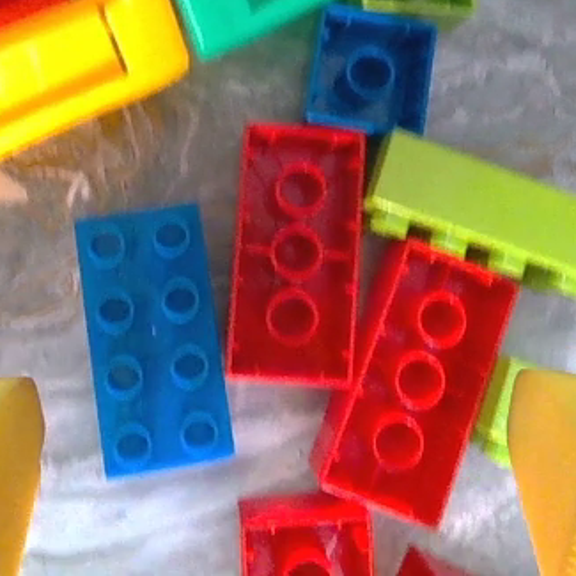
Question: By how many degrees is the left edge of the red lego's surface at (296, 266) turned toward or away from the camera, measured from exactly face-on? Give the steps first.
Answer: Normal (right, down, forward): [0.07, -0.03, -1.00]
Result: 4° toward

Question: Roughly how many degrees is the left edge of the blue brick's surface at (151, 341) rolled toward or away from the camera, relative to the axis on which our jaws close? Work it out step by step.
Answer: Normal (right, down, forward): [0.12, 0.03, -0.99]
Line between the fingertips: [1.00, 0.00, 0.02]
Result: 6° toward

